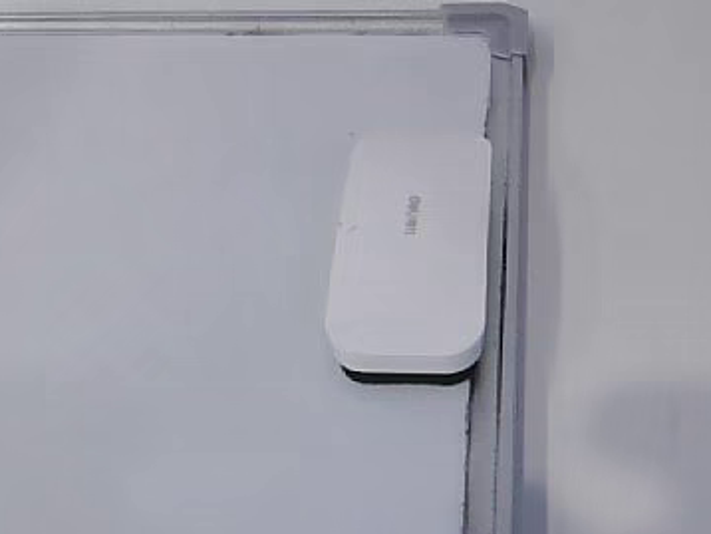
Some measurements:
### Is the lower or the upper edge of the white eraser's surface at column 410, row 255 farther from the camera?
Upper.

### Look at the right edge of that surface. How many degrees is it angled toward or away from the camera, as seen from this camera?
5 deg toward.

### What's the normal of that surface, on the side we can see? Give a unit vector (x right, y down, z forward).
x=-0.10, y=-0.72, z=-0.69

